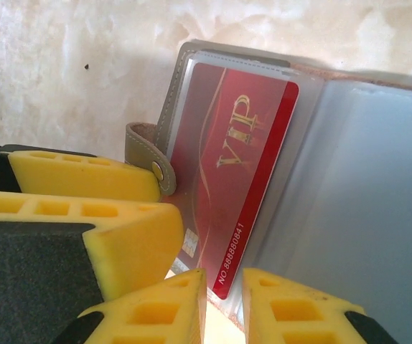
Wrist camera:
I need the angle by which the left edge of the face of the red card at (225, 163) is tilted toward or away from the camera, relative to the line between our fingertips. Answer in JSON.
{"direction": "away", "degrees": 38}
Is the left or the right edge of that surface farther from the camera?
left
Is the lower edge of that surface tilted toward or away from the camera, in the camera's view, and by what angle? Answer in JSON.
{"direction": "toward", "degrees": 4}
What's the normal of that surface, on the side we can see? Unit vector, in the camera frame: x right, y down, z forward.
x=-0.66, y=-0.03, z=-0.75
